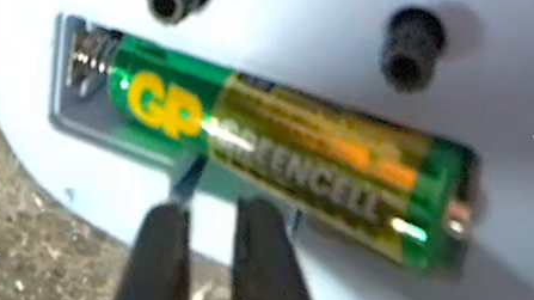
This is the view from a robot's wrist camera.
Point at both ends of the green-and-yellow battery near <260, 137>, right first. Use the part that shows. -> <470, 231> and <70, 52>
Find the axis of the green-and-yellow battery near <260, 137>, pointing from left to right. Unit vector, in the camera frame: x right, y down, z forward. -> [0.90, 0.34, -0.26]
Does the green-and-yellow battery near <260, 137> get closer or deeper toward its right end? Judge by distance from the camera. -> closer
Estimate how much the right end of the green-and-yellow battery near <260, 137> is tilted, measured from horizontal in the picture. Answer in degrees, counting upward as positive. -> -24
